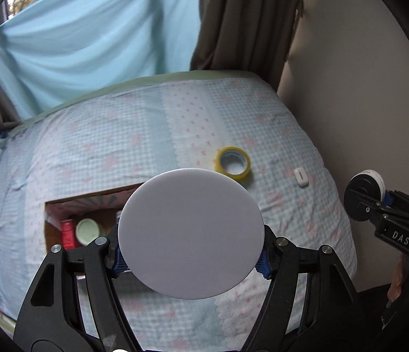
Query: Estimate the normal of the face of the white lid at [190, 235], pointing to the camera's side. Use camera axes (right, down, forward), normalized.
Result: x=0.10, y=-0.08, z=-0.99
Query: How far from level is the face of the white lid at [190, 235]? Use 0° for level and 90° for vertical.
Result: 20°
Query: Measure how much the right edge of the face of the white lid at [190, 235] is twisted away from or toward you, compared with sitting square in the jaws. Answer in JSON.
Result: {"direction": "away", "degrees": 1}
